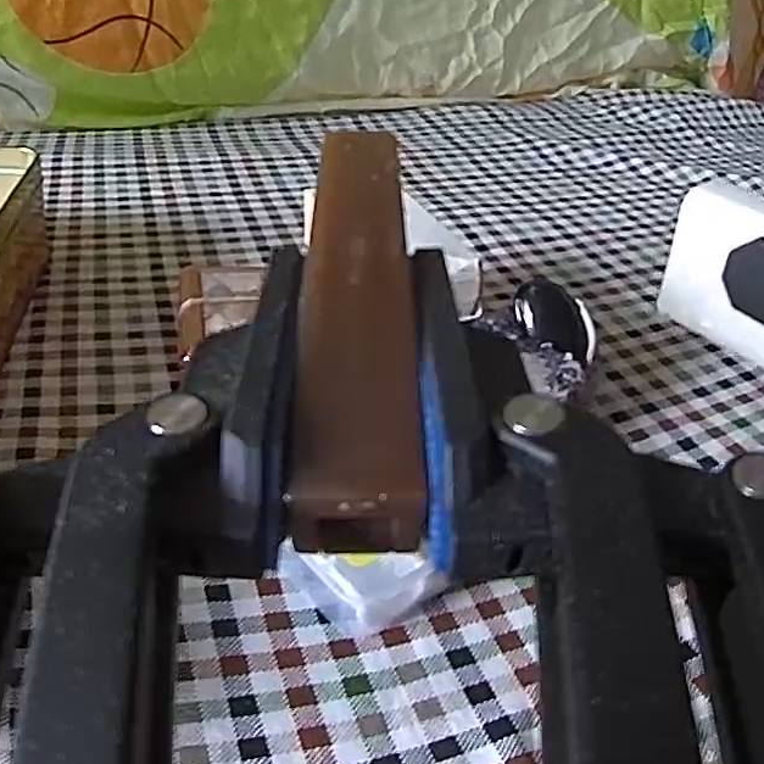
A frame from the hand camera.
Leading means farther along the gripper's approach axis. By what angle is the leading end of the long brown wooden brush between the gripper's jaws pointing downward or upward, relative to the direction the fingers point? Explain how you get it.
Ends: upper [363, 132]; lower [349, 553]
Axis, lower to upper (right, down, forward): x=-0.01, y=-0.72, z=0.70
Fingers: x=-0.04, y=-0.62, z=0.78
Result: upward by 7 deg

